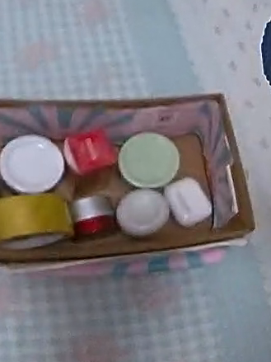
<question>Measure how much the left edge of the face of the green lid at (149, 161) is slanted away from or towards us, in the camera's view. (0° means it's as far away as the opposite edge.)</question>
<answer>towards by 12°</answer>
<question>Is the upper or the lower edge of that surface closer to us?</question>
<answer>lower</answer>
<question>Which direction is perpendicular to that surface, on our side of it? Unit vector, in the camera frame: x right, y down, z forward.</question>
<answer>x=0.19, y=-0.13, z=-0.97</answer>
